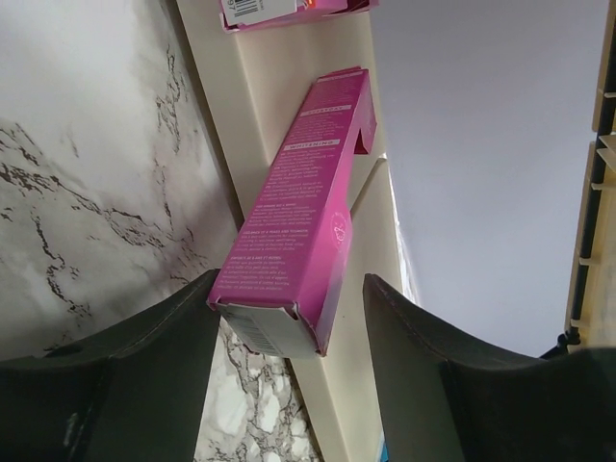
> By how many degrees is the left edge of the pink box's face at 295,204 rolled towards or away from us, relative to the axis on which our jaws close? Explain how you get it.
Normal (right, down, forward): x=-0.22, y=-0.72, z=-0.66
Line between the fingertips: x=1.00, y=0.00, z=-0.01
Result: away from us by 12 degrees
